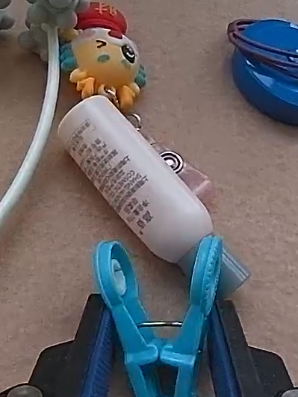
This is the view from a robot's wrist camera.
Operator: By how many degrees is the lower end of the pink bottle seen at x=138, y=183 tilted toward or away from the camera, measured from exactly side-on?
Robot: Toward by 13°.
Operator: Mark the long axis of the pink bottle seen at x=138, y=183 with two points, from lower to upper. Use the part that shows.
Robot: x=202, y=258 and x=74, y=106
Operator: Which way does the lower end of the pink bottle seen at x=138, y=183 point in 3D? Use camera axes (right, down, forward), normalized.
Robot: x=0.63, y=0.75, z=-0.18
